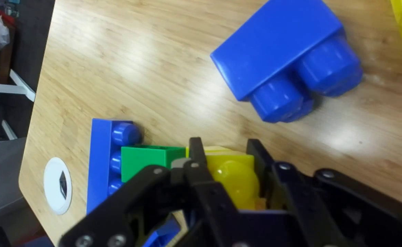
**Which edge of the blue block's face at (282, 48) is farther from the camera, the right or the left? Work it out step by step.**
Normal (right, down, forward): x=-0.53, y=0.04, z=-0.85
Result: left

